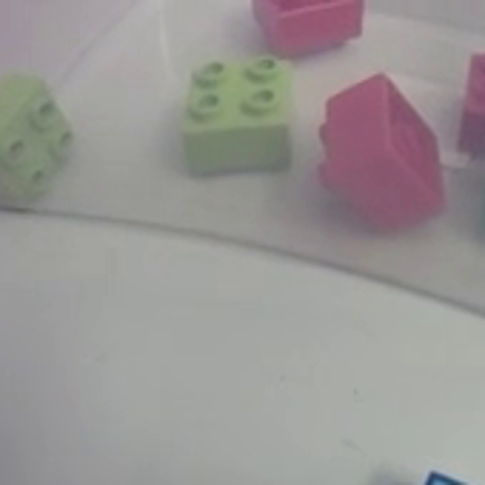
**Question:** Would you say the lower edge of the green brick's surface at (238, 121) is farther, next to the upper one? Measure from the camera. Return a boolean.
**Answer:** True

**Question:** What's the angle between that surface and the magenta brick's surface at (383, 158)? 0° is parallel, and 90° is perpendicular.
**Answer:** 1 degree

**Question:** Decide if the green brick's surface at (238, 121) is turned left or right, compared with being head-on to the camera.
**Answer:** Left

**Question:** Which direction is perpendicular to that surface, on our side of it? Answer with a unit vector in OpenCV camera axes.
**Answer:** (-0.35, 0.83, -0.42)

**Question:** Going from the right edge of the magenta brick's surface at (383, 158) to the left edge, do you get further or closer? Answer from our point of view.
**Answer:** Further

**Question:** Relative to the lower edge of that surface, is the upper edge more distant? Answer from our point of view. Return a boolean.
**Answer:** False

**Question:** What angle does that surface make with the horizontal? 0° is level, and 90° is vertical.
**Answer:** 84 degrees

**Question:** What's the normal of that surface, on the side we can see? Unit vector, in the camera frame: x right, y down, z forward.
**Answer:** (-0.36, 0.83, -0.42)

